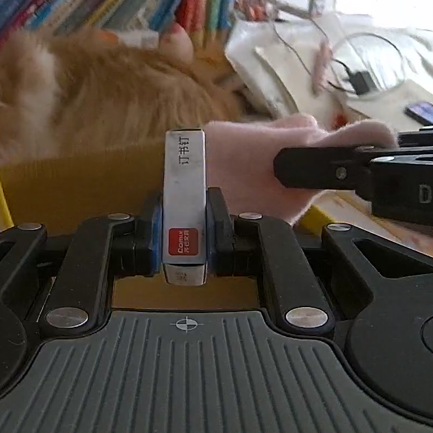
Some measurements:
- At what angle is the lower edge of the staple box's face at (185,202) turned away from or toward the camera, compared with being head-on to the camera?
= 29 degrees toward the camera
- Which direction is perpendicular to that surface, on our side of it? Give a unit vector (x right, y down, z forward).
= (0.03, -0.46, -0.89)
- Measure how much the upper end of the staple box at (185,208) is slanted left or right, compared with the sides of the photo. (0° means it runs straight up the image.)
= 0 degrees
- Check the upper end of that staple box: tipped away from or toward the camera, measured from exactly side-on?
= away from the camera
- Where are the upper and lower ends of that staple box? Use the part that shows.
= (185,129) and (185,286)
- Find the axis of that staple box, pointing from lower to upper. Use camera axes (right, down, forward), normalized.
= (-0.05, -0.89, 0.46)
